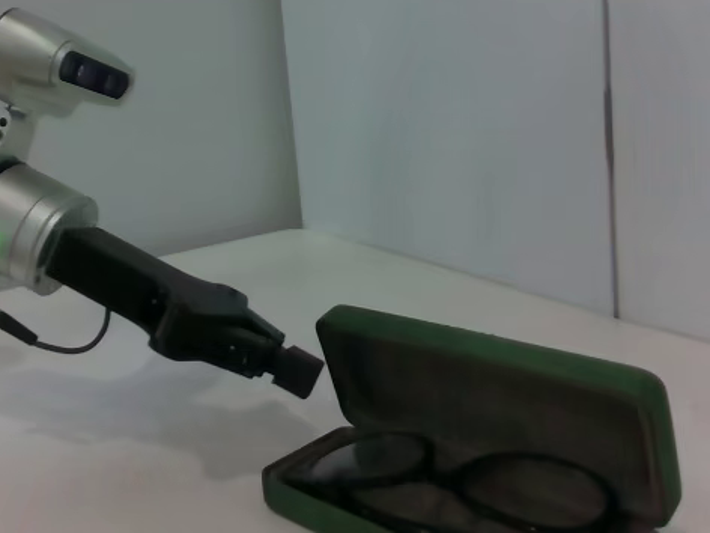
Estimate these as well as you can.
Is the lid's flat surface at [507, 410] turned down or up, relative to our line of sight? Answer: down
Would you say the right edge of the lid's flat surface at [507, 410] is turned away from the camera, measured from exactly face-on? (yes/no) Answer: no
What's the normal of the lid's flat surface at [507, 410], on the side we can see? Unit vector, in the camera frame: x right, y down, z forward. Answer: [-0.54, 0.52, -0.66]
